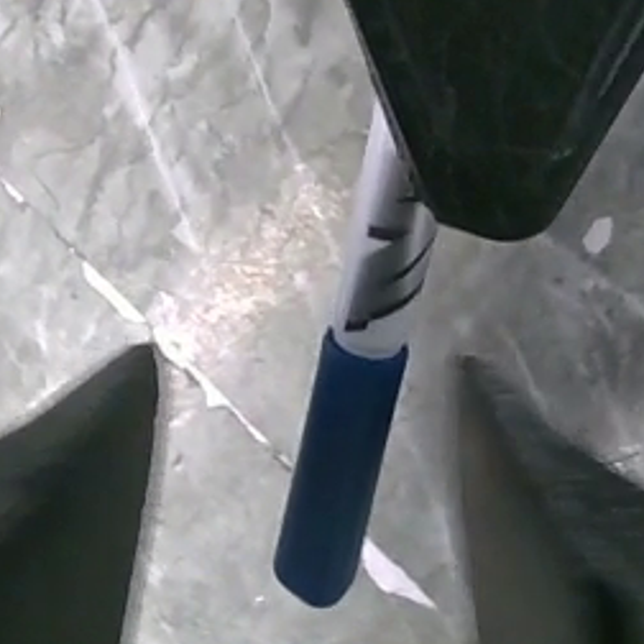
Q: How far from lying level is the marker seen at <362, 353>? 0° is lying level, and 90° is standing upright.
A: 22 degrees
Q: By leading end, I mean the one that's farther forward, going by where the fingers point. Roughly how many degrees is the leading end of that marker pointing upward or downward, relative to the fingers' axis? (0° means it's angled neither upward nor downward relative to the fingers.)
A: 67 degrees upward
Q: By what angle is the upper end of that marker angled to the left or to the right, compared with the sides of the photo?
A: 12 degrees to the right
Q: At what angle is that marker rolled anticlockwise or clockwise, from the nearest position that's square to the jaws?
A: 10 degrees clockwise
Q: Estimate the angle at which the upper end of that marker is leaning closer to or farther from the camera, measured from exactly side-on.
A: 35 degrees closer to the camera
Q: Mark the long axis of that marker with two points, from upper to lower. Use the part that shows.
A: <414, 113> and <308, 604>
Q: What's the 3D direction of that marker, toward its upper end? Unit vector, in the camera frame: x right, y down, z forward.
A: x=0.16, y=-0.84, z=-0.52
